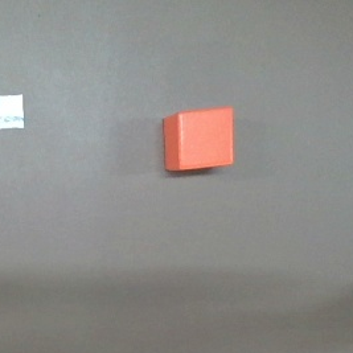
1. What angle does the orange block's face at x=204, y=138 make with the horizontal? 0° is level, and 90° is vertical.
2 degrees.
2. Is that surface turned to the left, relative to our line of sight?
No.
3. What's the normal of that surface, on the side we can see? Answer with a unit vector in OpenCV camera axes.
(0.26, 0.02, -0.97)
